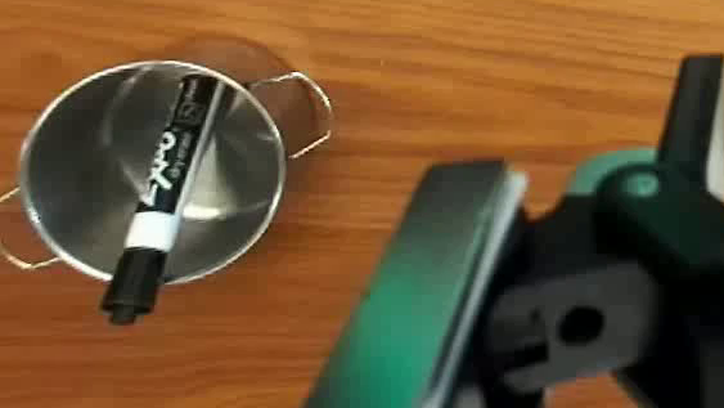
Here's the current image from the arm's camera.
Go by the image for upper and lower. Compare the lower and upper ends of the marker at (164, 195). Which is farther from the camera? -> upper
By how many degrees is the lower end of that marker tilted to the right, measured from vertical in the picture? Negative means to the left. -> -19
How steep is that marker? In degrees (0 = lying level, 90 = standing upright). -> 37 deg
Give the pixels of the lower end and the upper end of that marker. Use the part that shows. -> (121, 324) and (205, 75)
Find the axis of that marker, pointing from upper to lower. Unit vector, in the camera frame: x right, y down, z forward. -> (-0.14, 0.93, -0.34)
